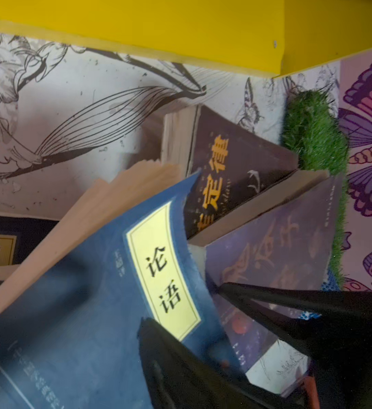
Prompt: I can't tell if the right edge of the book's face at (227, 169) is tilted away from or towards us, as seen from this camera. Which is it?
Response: away

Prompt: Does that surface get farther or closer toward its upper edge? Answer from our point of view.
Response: closer

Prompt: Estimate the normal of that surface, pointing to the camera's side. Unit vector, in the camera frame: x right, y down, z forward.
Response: [0.87, 0.17, -0.47]

